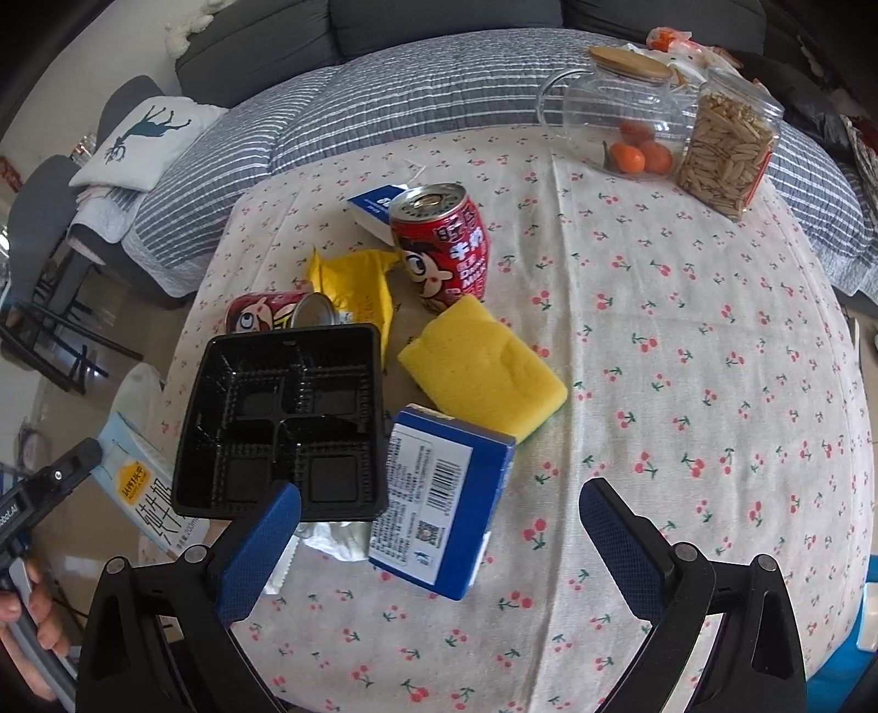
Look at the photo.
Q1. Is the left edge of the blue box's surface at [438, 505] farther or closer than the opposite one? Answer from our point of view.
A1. Farther

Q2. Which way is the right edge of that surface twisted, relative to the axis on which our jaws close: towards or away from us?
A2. Towards

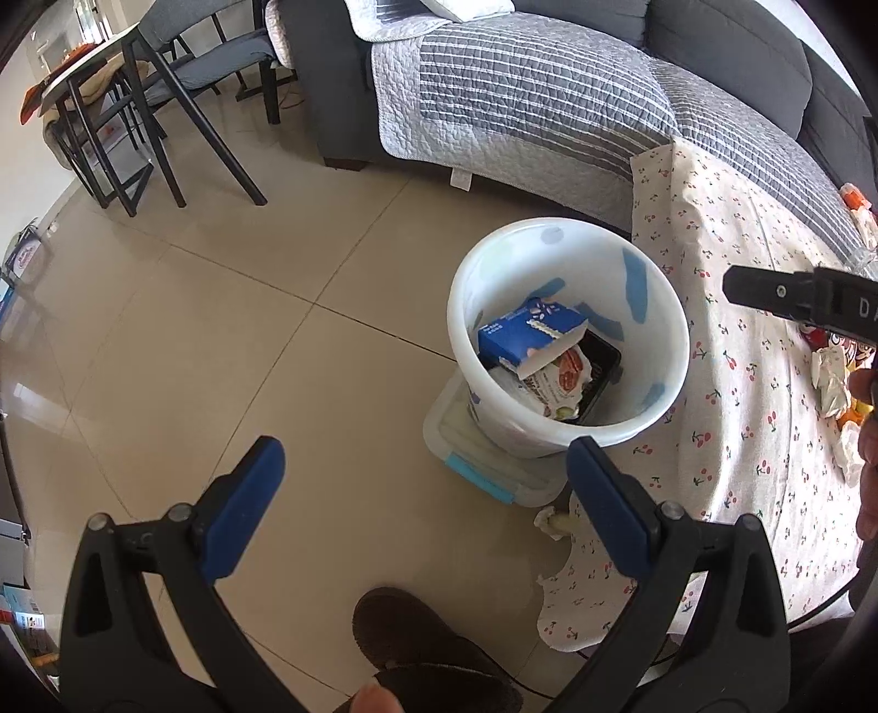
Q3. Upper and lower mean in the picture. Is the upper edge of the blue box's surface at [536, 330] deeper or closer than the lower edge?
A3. Deeper

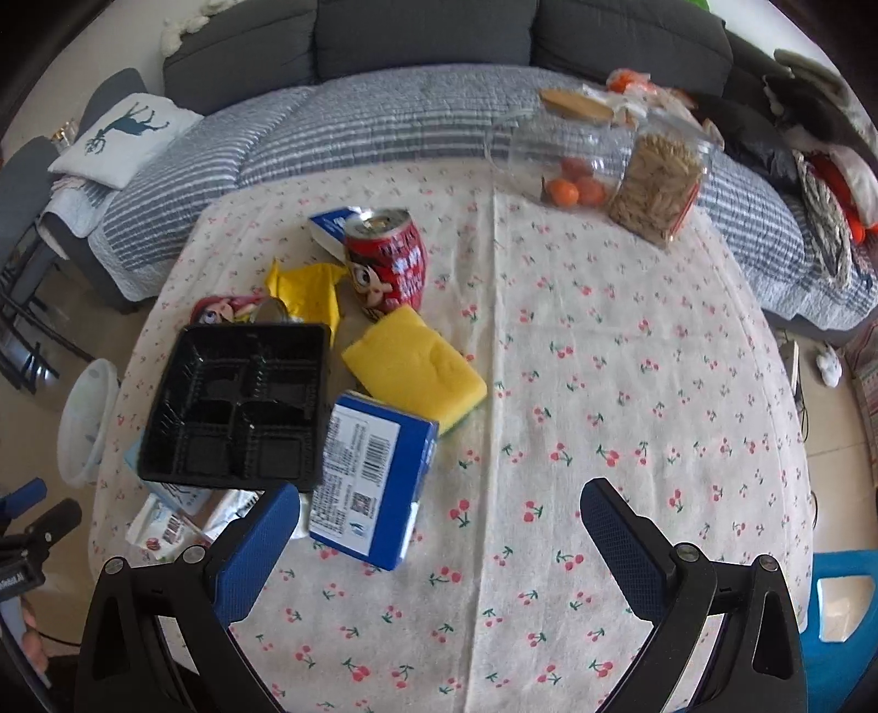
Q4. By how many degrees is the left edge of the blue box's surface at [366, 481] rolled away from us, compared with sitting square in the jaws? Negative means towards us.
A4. 9

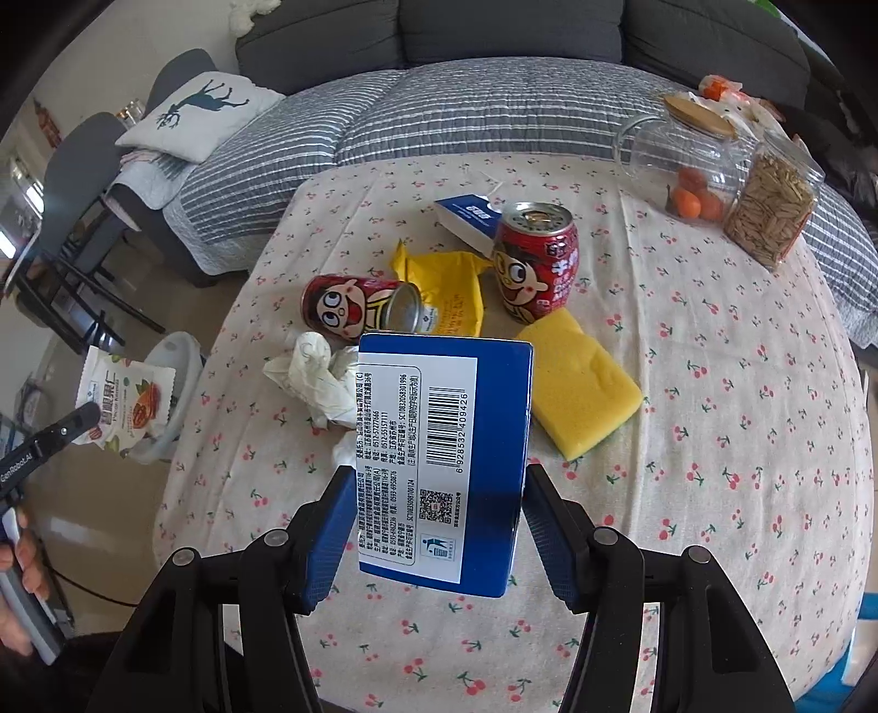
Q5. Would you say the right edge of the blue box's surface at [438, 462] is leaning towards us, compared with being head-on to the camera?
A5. Yes

